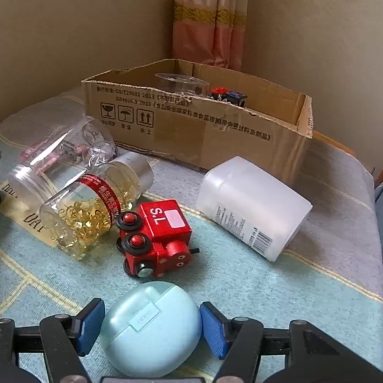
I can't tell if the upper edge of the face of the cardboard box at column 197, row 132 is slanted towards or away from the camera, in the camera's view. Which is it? Towards.
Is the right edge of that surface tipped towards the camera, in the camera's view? Yep.
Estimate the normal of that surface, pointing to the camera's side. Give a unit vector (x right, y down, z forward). [-0.38, 0.52, -0.77]
